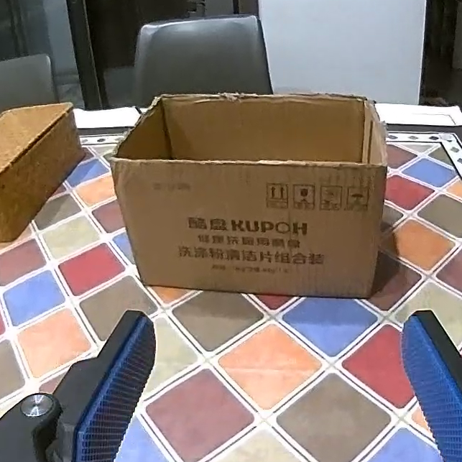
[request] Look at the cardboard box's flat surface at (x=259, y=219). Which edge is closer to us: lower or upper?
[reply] upper
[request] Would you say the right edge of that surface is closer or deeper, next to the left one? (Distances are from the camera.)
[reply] closer
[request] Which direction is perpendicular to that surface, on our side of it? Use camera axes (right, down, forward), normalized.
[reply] [-0.19, 0.63, -0.76]
